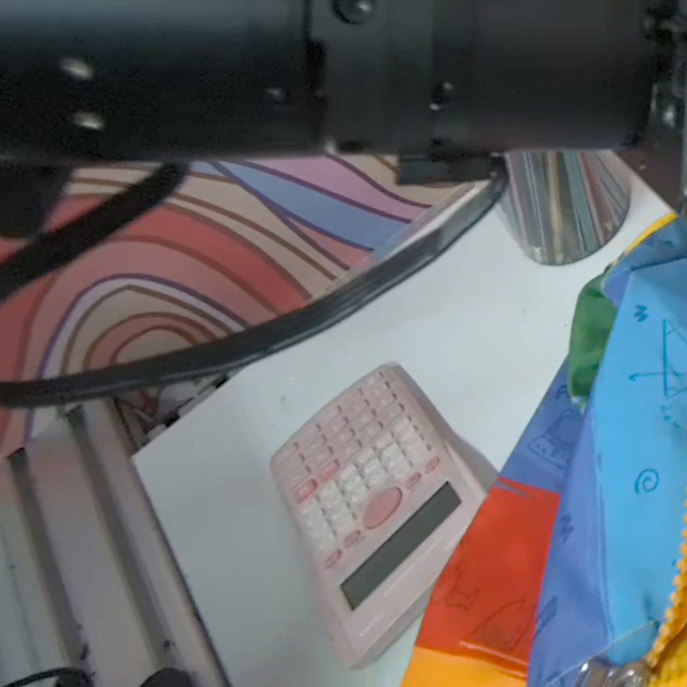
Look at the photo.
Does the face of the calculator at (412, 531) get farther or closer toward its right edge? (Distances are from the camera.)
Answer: Closer
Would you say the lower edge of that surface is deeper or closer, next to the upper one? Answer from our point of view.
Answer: Closer
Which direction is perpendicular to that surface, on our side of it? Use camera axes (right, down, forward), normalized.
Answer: x=-0.56, y=-0.50, z=-0.66
